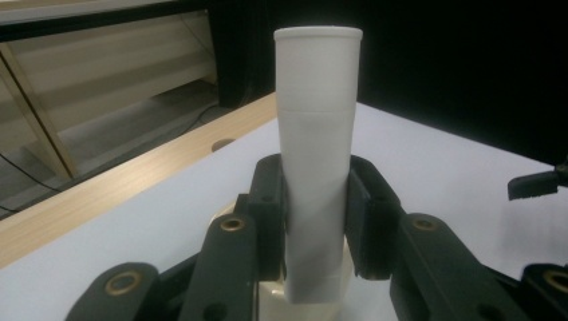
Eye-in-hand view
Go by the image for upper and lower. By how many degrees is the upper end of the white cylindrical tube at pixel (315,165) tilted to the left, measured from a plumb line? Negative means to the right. 5
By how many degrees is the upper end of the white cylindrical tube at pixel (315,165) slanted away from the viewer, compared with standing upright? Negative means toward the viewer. 21
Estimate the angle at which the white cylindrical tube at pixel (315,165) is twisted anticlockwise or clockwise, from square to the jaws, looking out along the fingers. 0 degrees
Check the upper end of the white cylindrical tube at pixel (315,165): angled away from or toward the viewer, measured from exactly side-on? Toward
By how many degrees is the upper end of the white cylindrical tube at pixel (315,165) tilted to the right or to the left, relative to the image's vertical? 2 degrees right
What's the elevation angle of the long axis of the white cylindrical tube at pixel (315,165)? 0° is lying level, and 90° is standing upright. 69 degrees
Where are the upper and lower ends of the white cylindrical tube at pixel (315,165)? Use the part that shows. (319,27) and (311,304)
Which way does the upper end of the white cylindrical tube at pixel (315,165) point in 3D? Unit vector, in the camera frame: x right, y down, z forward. (0.00, -0.96, -0.29)
